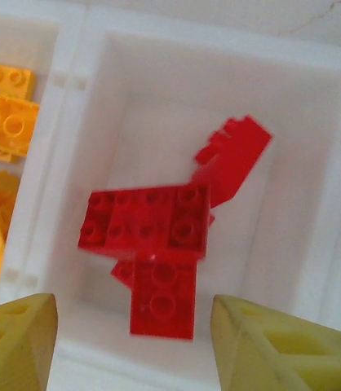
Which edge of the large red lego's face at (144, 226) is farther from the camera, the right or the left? the left edge
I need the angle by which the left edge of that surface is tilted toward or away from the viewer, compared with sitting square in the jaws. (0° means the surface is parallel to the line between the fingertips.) 27° away from the viewer
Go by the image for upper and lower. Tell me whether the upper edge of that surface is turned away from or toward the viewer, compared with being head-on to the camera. away from the viewer
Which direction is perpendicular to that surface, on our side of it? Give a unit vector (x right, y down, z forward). x=-0.36, y=-0.38, z=-0.85
